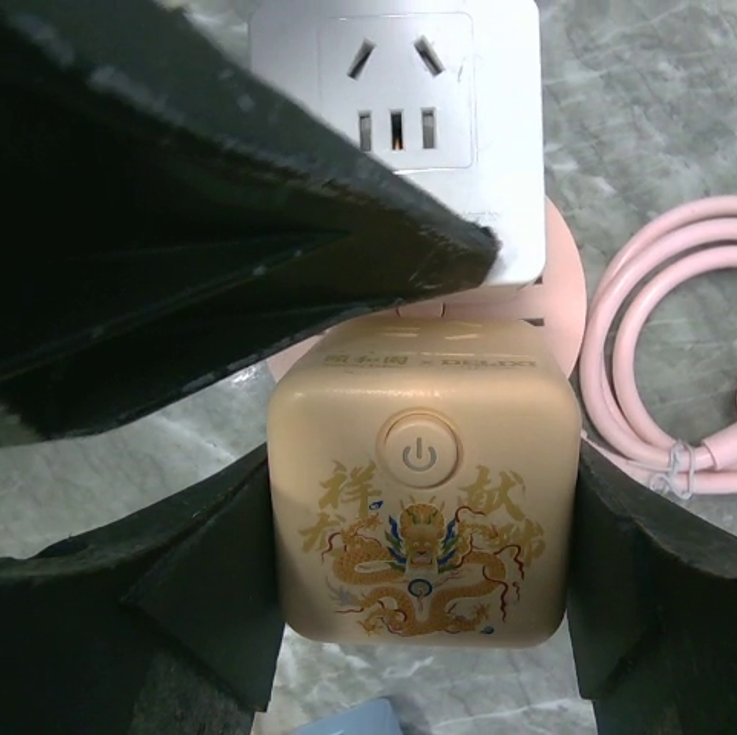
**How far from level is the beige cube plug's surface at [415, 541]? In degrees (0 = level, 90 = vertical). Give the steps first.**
Normal (right, down, forward): x=-0.13, y=0.24, z=-0.96
Up: x=-0.14, y=0.09, z=-0.99
Result: 8 deg

